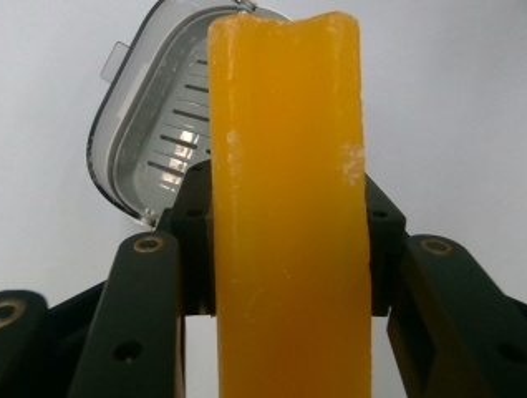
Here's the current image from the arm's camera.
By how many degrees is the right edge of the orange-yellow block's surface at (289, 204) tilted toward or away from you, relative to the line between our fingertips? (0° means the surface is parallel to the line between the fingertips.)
1 degree away
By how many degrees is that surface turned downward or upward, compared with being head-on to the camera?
0 degrees
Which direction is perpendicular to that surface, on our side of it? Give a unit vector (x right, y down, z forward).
[0.05, -0.02, -1.00]
